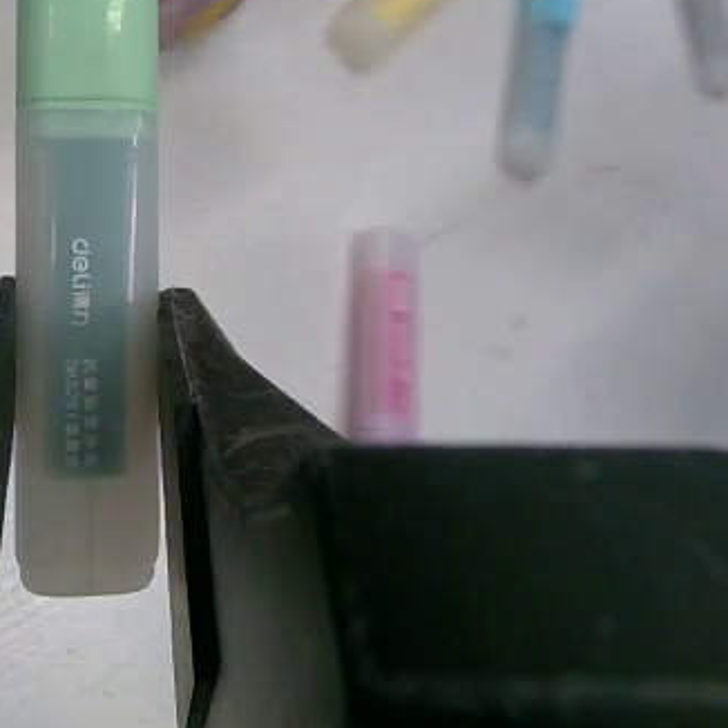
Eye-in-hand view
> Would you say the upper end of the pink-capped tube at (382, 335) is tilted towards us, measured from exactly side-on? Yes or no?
No.
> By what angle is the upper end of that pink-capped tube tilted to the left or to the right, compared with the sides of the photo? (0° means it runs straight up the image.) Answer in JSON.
{"direction": "none", "degrees": 0}
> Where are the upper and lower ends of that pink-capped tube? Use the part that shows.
(381, 229) and (383, 445)
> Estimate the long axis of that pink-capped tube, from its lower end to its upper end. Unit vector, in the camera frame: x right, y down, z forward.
[0.02, -0.96, 0.29]
